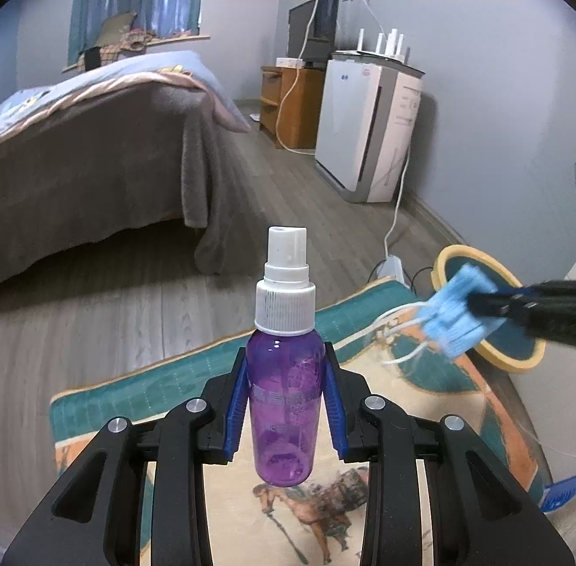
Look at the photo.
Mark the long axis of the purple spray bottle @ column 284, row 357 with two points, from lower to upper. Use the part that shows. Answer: column 281, row 486 and column 288, row 227
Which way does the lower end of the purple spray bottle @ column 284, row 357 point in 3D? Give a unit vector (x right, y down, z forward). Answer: [-0.03, 1.00, -0.05]
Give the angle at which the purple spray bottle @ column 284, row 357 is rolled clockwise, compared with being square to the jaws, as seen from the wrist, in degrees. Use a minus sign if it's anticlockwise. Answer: 1
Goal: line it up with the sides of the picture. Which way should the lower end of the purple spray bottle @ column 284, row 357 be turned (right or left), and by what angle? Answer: Turn it 1 deg right.
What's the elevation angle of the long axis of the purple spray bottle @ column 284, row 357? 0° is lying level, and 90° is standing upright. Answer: 40 deg.
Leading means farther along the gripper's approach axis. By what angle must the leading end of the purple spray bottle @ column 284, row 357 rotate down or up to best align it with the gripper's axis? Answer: Turn it 73 deg down.
